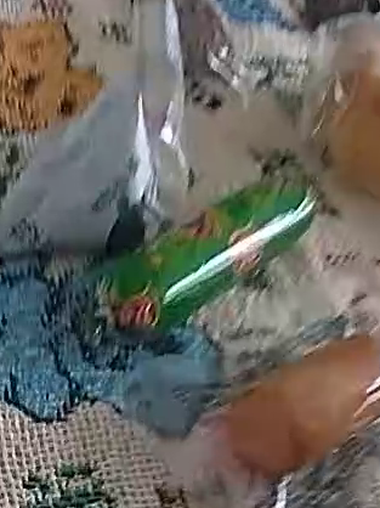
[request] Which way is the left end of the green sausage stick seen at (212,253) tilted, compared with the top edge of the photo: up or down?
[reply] down
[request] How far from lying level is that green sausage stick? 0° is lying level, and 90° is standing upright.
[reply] 7°
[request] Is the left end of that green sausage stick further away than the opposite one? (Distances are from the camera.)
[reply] no
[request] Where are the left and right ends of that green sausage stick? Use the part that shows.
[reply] (111,318) and (314,189)
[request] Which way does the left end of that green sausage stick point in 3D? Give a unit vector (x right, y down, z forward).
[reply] [-0.68, 0.43, -0.59]
